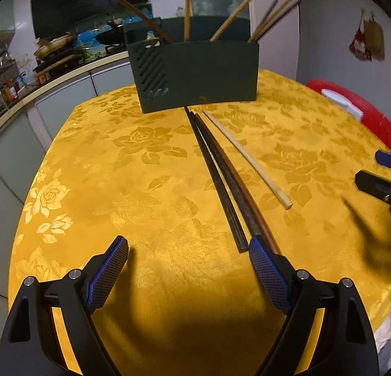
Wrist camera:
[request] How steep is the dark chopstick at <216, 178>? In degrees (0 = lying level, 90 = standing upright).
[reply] 1°.
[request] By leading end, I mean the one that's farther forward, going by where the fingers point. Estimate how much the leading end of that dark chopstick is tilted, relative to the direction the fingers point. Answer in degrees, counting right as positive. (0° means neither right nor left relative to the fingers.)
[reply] -11
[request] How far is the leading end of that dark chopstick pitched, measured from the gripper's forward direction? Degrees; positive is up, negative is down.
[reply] 33
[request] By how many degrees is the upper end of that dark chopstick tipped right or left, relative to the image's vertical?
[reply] Left by 22°.
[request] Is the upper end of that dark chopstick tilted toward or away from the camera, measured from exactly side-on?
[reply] Away.
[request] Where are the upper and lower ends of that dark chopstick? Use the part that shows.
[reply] <185, 106> and <244, 251>
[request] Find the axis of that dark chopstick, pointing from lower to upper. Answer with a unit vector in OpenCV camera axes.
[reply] x=-0.20, y=-0.72, z=0.66
